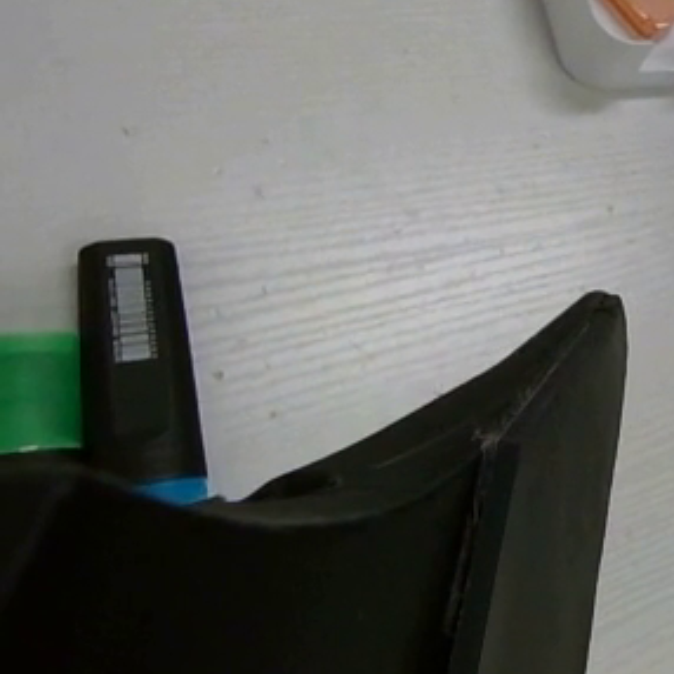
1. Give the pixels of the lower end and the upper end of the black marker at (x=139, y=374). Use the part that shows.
(x=161, y=510) and (x=118, y=240)
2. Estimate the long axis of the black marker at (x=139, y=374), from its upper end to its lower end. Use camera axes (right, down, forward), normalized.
[0.22, 0.93, -0.30]
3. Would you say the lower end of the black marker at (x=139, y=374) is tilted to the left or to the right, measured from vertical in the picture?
right
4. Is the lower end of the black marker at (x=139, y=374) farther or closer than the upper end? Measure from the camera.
closer
